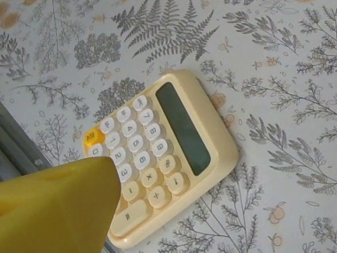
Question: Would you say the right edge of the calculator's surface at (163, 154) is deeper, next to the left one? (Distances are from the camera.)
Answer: No

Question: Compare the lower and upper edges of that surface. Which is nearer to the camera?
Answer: Lower

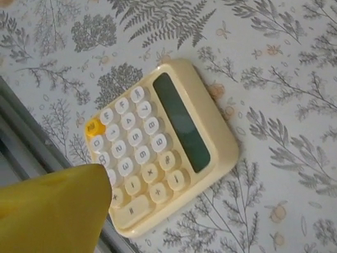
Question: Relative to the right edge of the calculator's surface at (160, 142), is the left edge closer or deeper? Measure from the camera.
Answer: Deeper

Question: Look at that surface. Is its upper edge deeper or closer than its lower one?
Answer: Deeper

